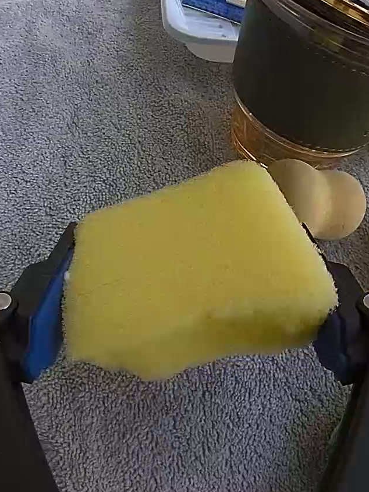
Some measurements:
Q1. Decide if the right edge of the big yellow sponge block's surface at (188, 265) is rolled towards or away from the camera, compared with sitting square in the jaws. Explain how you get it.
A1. Normal (right, down, forward): [-0.18, -0.58, -0.80]
Line between the fingertips: [1.00, 0.00, 0.02]
Result: towards the camera

